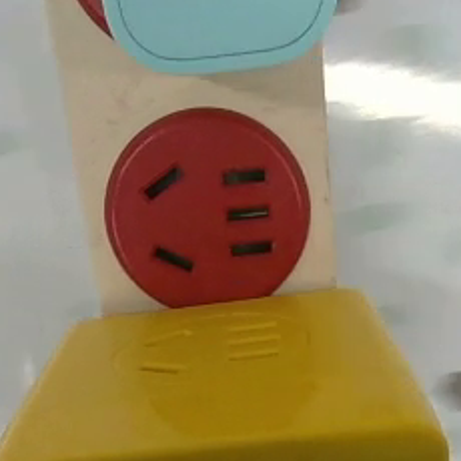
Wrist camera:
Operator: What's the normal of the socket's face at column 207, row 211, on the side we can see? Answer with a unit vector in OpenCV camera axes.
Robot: (-0.02, 0.17, -0.99)
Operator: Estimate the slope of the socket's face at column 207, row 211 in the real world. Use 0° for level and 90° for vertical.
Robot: 5 deg.
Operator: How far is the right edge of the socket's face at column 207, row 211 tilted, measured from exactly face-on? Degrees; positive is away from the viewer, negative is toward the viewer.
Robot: -3
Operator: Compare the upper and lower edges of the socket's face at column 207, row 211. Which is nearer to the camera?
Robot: The upper edge.
